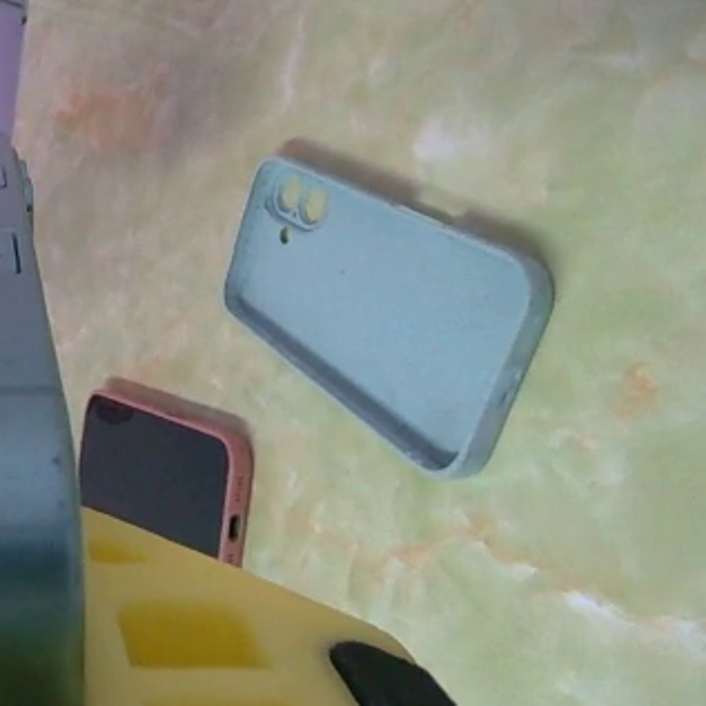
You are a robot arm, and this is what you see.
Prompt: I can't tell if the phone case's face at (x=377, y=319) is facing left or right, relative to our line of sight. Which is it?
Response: Left

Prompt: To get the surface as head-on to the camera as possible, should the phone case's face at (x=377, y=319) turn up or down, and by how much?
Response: Turn it down by 9 degrees

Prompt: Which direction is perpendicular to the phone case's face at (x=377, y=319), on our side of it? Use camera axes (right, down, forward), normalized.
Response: (-0.75, -0.09, -0.65)

